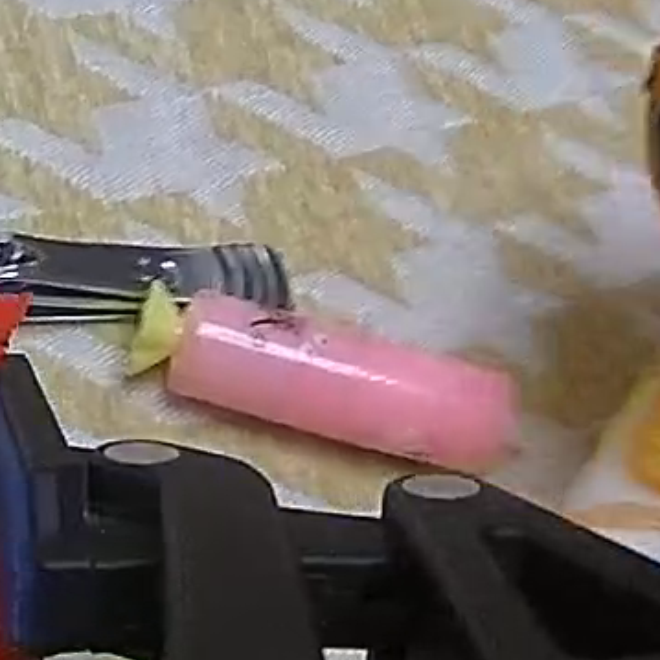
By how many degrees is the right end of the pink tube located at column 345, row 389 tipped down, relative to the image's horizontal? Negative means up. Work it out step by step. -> Ends: right column 515, row 437; left column 175, row 338
Result: 16
